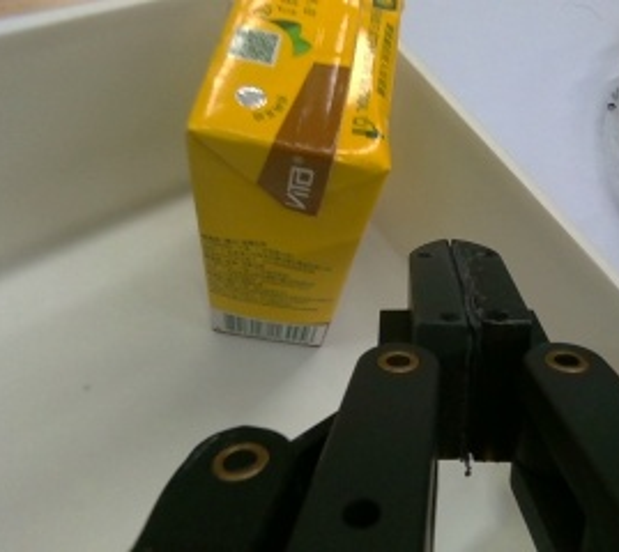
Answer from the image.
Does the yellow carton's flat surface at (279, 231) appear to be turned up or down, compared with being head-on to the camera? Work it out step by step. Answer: Normal (right, down, forward): x=-0.13, y=0.85, z=-0.50
Result: Down
